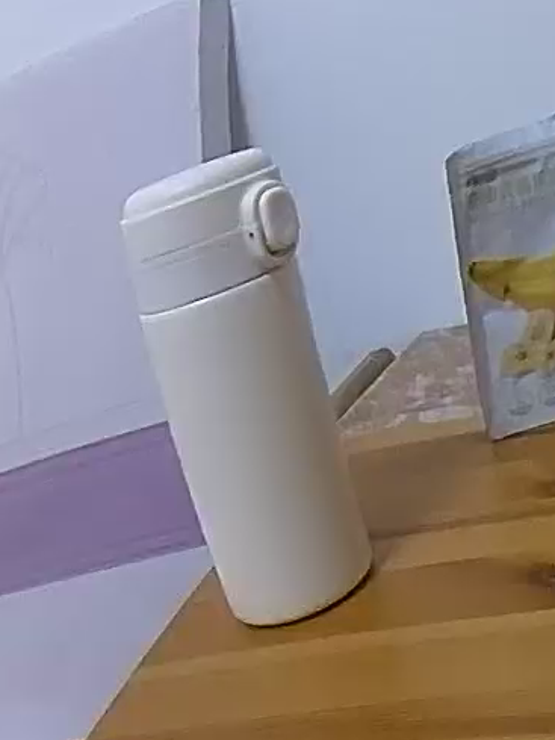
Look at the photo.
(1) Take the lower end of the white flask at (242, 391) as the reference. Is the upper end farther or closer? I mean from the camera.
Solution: Closer
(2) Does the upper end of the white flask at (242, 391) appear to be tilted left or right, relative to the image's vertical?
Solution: Left
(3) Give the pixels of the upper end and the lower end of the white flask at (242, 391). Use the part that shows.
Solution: (206, 162) and (298, 619)
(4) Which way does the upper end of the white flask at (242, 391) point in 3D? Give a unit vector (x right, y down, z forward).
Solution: x=-0.23, y=-0.94, z=-0.26
